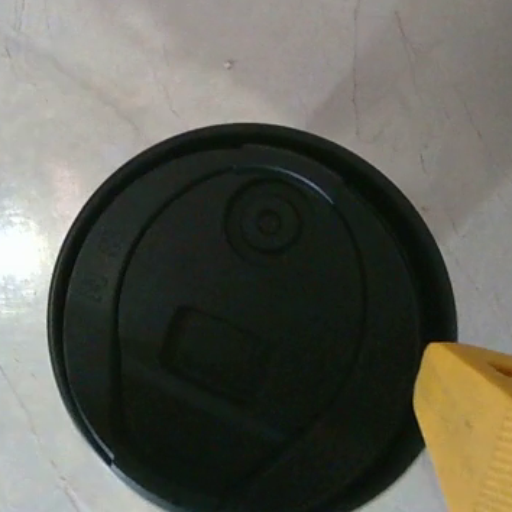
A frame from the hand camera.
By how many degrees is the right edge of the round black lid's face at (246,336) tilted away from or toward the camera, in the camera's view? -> toward the camera by 1 degree
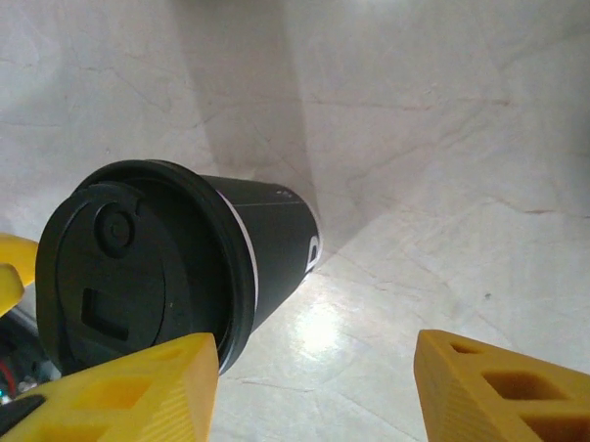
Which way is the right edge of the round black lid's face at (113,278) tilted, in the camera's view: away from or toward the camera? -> toward the camera
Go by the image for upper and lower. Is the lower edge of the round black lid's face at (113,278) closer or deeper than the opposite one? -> deeper
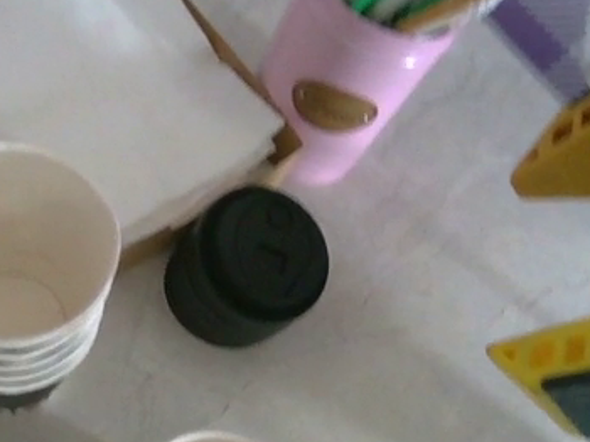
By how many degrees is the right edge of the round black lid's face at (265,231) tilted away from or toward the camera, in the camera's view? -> away from the camera by 27 degrees
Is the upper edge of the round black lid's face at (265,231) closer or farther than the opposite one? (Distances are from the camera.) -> farther
